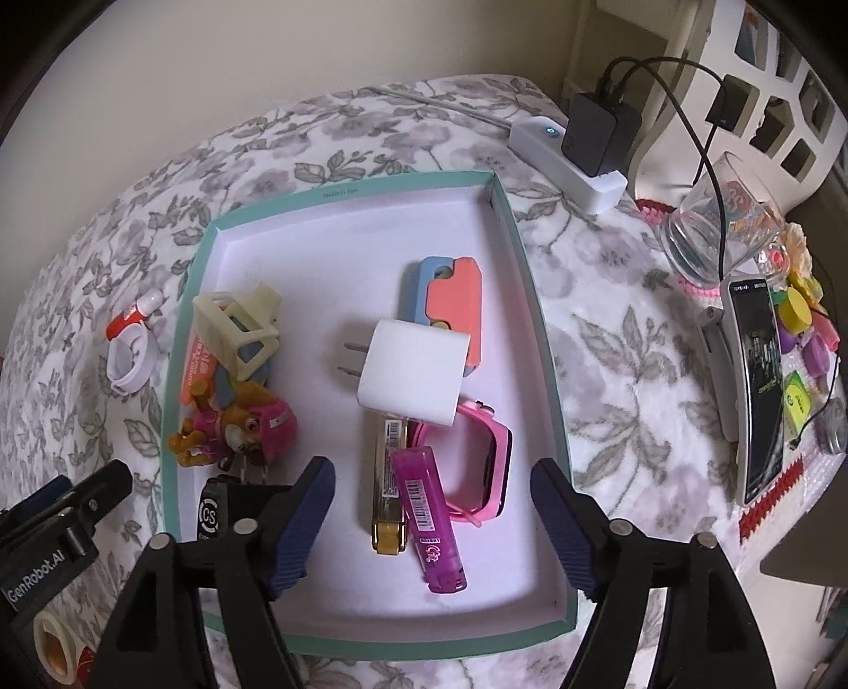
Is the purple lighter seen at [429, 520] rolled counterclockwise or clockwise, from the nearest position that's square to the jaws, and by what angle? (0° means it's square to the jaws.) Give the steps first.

Ends: upper [409, 447]; lower [451, 593]
Axis, lower to upper (right, down, forward): x=-0.24, y=-0.97, z=0.08
Fingers: x=0.02, y=-0.17, z=0.99
Result: 14° counterclockwise

